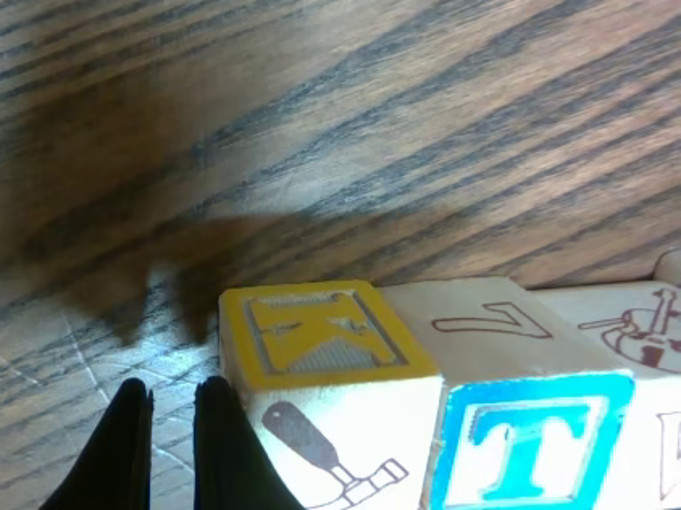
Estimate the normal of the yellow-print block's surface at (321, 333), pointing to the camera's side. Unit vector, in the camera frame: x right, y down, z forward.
[0.09, -0.87, -0.49]
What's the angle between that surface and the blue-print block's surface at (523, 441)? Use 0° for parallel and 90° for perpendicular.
82°
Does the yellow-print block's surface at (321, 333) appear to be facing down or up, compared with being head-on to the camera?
up
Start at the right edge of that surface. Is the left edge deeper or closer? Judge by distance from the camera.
closer
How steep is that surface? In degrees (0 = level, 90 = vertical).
86°
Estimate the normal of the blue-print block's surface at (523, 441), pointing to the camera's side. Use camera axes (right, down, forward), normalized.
[0.33, 0.37, -0.87]
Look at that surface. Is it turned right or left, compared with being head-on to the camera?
right
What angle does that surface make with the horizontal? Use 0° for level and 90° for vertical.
4°
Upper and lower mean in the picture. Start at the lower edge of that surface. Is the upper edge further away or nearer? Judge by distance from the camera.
nearer
